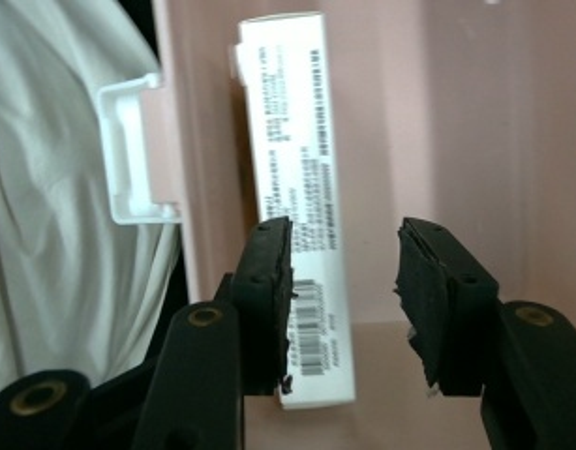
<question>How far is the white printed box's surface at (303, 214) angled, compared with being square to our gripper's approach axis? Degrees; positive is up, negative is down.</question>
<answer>9</answer>
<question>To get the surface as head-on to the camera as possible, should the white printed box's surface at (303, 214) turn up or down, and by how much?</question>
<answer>Turn it 7 degrees up</answer>
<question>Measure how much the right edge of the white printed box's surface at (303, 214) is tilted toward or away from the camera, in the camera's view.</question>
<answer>3 degrees toward the camera</answer>
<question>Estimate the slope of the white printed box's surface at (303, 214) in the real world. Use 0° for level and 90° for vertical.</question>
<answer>2 degrees</answer>
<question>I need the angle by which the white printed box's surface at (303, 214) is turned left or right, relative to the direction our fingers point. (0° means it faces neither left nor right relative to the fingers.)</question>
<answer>2 degrees left</answer>
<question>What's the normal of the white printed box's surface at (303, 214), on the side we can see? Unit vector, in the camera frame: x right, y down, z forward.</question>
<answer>[-0.09, 0.14, -0.99]</answer>
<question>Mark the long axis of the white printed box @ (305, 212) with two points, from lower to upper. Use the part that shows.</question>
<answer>(336, 404) and (274, 15)</answer>
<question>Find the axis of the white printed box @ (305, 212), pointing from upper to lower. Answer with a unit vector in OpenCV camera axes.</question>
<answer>[0.16, 0.98, 0.12]</answer>
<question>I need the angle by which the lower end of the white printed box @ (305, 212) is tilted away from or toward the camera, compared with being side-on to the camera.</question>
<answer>7 degrees away from the camera</answer>
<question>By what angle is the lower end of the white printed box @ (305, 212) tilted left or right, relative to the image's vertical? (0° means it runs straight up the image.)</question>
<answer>9 degrees right</answer>
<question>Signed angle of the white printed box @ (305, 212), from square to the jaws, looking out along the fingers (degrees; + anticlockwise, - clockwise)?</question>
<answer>10</answer>
